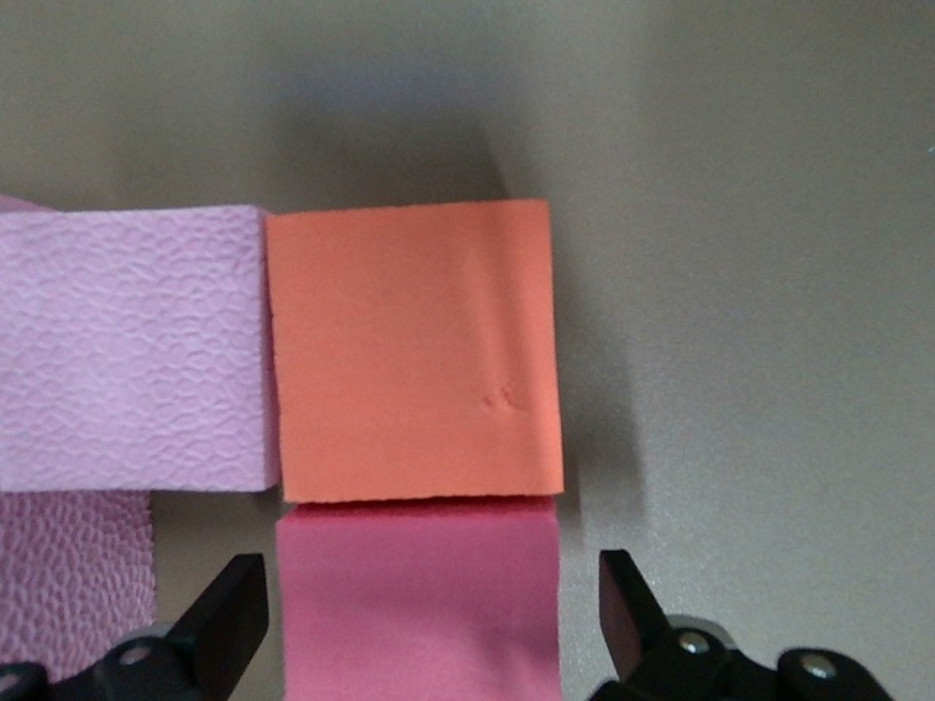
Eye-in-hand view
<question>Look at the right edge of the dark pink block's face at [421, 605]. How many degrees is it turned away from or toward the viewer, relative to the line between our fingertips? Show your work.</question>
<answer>Normal (right, down, forward): (-0.03, 0.00, -1.00)
Line between the fingertips: (1.00, -0.01, 0.00)
Result: Toward the viewer by 2 degrees</answer>
